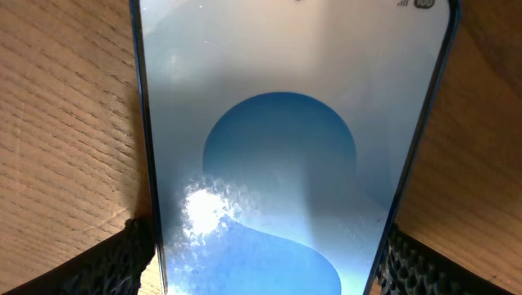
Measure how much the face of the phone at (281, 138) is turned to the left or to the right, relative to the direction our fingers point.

0°

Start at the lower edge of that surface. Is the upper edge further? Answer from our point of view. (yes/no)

No

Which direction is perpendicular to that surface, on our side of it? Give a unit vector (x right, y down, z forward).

(0.00, 0.37, -0.93)

